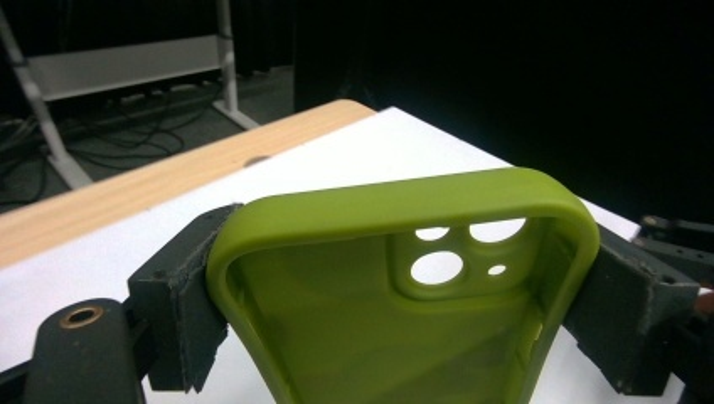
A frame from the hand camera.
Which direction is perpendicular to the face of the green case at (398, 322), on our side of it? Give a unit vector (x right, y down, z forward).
[0.05, 0.50, -0.86]
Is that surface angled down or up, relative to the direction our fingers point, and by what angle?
12 degrees down.
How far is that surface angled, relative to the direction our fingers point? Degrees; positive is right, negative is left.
3
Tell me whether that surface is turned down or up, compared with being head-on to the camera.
Down.
